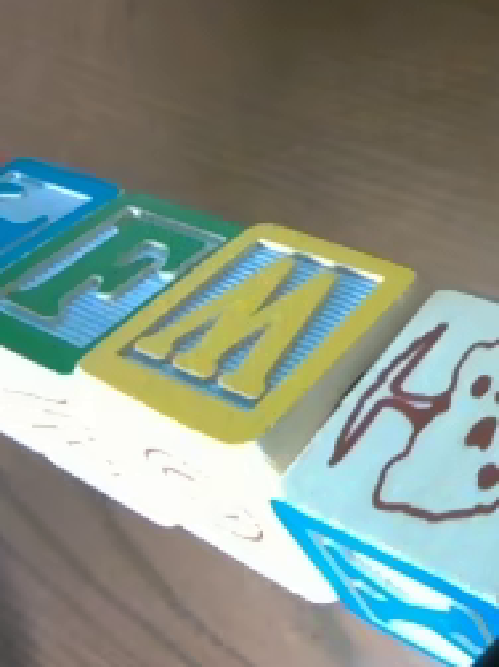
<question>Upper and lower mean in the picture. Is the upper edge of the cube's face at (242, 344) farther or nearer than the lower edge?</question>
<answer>farther</answer>
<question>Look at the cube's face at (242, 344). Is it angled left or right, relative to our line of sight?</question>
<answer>left</answer>
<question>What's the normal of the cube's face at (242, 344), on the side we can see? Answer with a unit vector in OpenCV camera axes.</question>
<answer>(-0.39, -0.70, -0.60)</answer>
